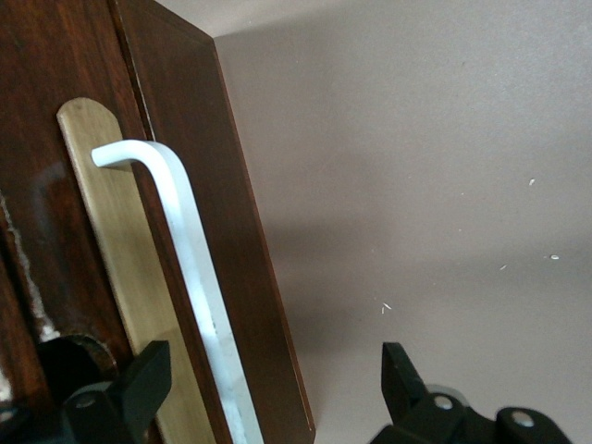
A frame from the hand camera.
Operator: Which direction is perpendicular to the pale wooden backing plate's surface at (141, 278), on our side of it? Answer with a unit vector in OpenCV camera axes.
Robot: (0.93, -0.21, -0.30)
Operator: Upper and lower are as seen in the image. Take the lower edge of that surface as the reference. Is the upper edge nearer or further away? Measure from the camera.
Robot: further away
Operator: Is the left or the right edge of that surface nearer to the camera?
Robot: left
